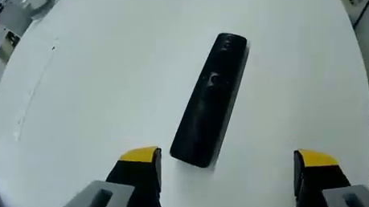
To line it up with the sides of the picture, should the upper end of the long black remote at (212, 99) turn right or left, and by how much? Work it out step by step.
Ends: upper (236, 34); lower (188, 163)
Result: Turn it 20 degrees left

